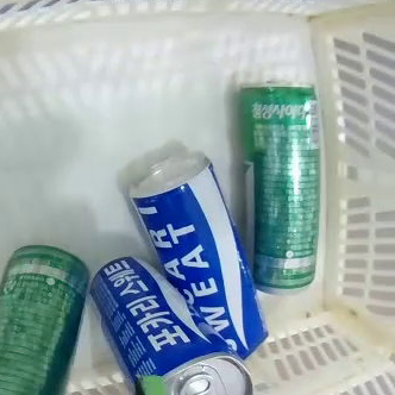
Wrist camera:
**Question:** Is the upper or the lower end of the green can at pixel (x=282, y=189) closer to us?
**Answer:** upper

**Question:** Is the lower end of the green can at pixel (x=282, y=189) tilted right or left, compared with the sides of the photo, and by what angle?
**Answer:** 3 deg right

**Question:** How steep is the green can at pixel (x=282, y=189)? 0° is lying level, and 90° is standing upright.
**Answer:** 1 deg

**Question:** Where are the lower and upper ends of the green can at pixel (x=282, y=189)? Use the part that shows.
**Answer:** (x=283, y=294) and (x=272, y=84)

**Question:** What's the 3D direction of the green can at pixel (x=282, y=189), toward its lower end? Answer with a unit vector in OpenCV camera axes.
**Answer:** [0.08, 0.98, 0.21]

